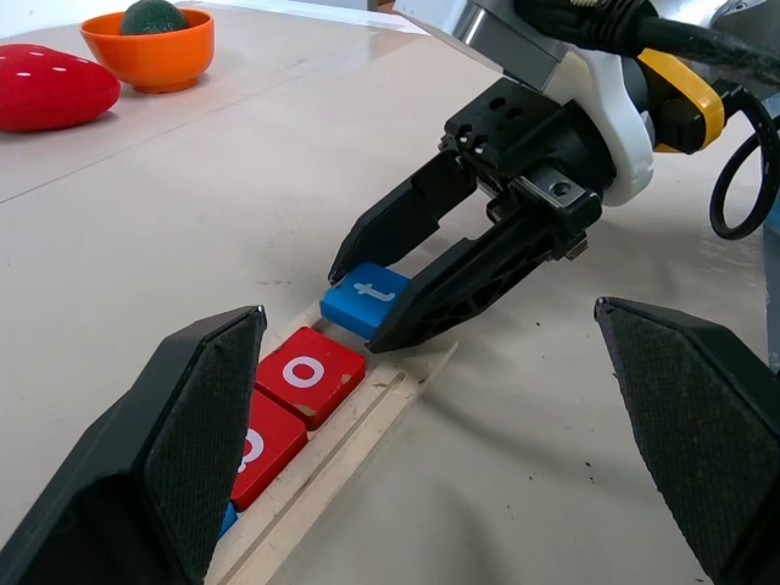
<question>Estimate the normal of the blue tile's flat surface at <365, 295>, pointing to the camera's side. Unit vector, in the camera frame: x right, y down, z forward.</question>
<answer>(-0.06, -0.73, -0.68)</answer>
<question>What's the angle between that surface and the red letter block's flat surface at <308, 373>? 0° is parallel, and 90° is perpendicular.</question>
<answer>6°</answer>
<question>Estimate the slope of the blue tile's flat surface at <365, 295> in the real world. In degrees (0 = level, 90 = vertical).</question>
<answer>4°</answer>
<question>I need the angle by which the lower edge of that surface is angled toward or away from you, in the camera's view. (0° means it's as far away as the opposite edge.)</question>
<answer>47° toward me</answer>
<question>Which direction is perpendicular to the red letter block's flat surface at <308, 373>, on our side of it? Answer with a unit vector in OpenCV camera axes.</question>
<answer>(0.02, -0.77, -0.64)</answer>
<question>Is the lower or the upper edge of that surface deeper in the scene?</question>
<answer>the upper edge</answer>
